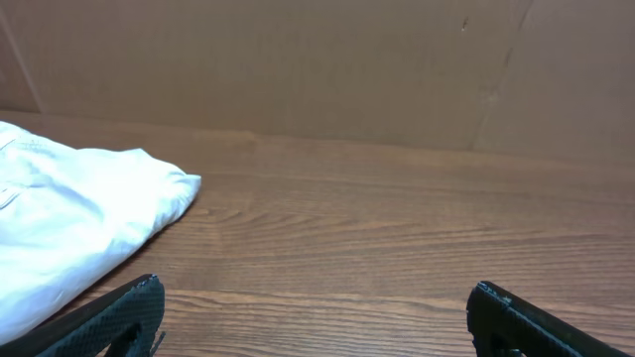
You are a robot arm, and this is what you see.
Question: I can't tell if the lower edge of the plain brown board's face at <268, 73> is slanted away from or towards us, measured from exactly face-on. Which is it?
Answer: away from us

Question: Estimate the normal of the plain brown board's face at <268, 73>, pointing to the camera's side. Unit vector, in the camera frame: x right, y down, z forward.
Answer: x=0.05, y=0.55, z=-0.84

